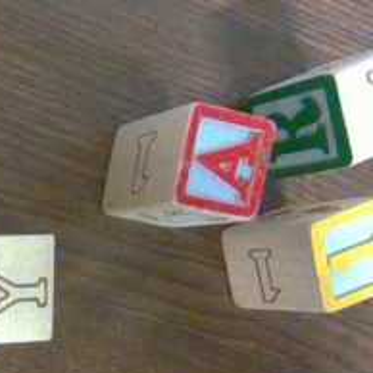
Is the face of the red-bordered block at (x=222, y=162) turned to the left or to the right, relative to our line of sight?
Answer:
Right.
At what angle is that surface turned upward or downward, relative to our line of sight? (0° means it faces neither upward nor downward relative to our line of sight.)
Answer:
8 deg up.
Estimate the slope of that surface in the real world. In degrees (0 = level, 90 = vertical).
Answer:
1 deg.
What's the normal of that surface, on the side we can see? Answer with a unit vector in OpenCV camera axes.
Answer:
x=0.68, y=-0.07, z=-0.73
